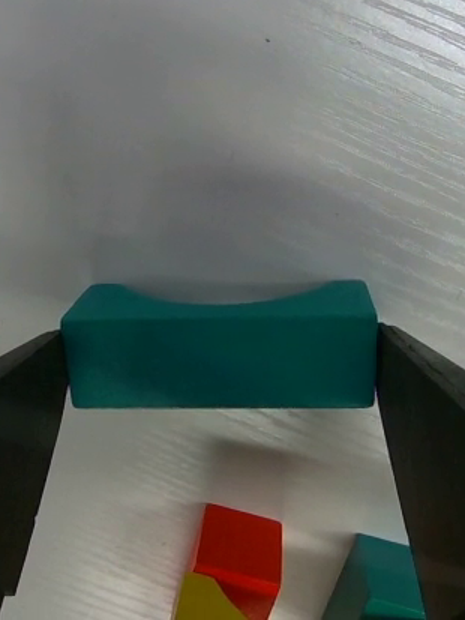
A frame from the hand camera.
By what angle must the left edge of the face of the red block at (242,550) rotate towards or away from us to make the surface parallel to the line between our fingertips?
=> turn it away from us by 14 degrees
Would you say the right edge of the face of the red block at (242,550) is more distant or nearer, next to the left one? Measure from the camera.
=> more distant
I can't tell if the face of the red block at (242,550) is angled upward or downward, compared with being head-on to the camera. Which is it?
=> up
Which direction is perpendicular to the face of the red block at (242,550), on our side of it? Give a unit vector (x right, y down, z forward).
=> (0.22, -0.90, -0.39)
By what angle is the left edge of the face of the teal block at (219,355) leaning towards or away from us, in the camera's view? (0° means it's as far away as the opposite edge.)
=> away by 5 degrees
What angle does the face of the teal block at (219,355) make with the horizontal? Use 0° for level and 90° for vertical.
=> 3 degrees
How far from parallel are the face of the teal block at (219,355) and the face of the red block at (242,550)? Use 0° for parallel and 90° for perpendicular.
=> 87 degrees
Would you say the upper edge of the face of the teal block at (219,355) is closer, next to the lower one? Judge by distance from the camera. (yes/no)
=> yes
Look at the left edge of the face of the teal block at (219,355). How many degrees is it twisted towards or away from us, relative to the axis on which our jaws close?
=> away by 3 degrees
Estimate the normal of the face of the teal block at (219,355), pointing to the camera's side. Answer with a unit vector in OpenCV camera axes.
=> (-0.07, 0.34, -0.94)
